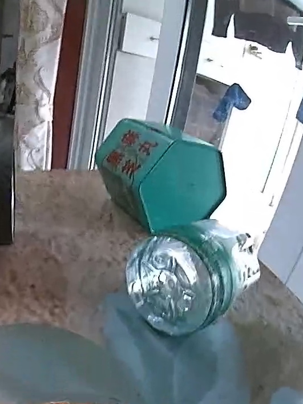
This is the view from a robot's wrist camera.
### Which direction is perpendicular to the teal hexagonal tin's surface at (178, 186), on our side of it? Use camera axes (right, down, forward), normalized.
(0.53, 0.39, -0.75)

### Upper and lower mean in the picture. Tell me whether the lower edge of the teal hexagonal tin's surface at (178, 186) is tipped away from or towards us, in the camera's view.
Away

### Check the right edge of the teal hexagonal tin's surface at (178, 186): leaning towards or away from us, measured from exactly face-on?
Away

